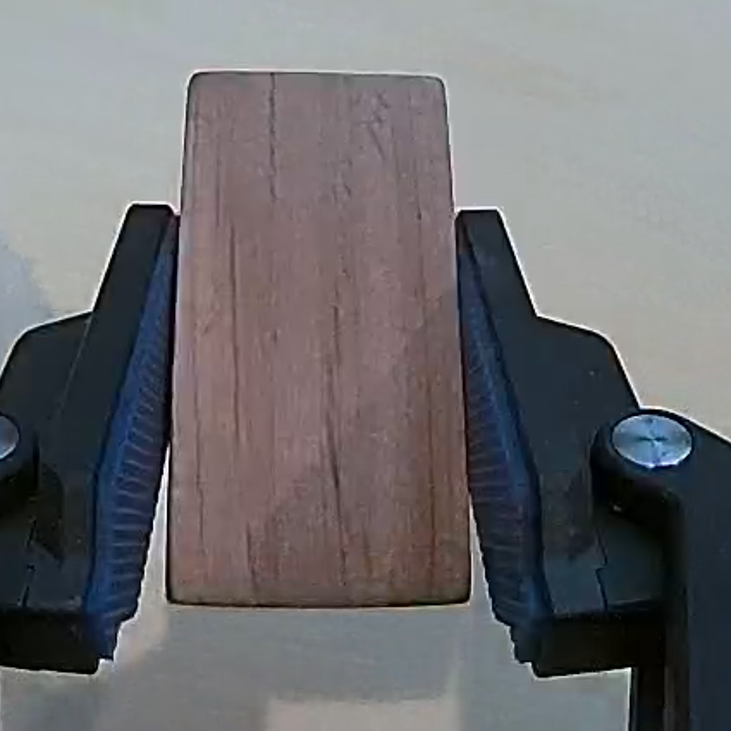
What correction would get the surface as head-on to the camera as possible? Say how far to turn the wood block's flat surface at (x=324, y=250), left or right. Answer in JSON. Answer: {"turn": "left", "degrees": 6}
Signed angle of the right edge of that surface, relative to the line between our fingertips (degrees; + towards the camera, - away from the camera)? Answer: -4
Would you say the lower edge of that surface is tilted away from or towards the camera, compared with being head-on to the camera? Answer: Towards.
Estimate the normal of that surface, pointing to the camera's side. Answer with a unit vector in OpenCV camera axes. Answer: (0.14, -0.23, -0.96)
